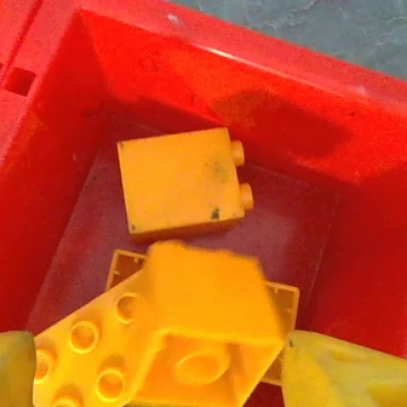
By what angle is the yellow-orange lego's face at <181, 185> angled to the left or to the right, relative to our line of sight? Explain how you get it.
Normal (right, down, forward): [0.11, -0.17, -0.98]
Result: 4 degrees to the right
